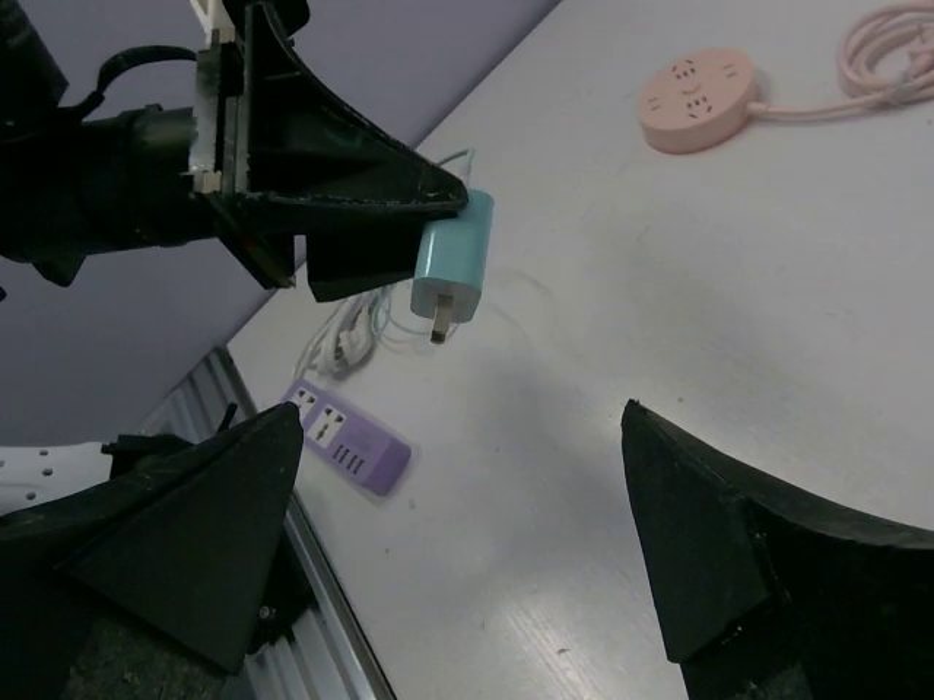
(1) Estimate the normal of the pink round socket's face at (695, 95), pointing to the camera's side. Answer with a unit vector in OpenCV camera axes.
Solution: x=-0.51, y=-0.48, z=-0.72
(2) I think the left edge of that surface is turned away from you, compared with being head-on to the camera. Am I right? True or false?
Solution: true
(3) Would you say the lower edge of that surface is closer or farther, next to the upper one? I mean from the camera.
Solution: closer
